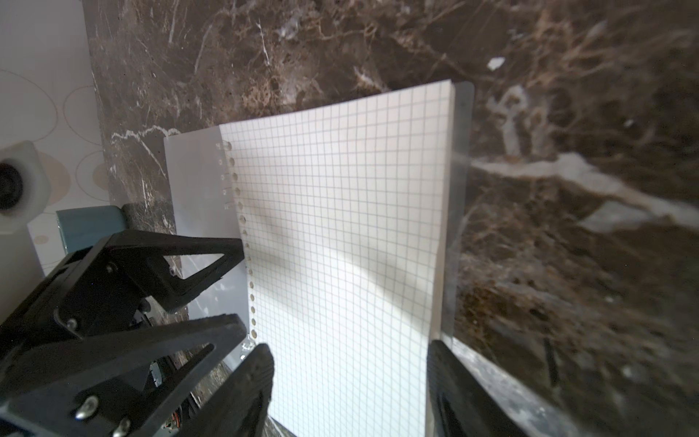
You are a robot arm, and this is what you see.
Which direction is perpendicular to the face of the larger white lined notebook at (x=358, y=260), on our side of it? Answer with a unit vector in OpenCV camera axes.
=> [-0.60, 0.16, -0.78]
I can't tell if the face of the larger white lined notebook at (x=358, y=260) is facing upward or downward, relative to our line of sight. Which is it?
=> down
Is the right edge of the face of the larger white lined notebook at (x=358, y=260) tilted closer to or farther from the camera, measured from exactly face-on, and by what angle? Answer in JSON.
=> {"direction": "closer", "degrees": 37}
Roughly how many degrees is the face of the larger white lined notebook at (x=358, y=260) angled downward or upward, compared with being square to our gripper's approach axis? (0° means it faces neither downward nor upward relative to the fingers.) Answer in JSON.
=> {"direction": "up", "degrees": 15}
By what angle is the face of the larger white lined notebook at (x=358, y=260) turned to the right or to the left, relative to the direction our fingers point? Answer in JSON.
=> {"direction": "left", "degrees": 38}
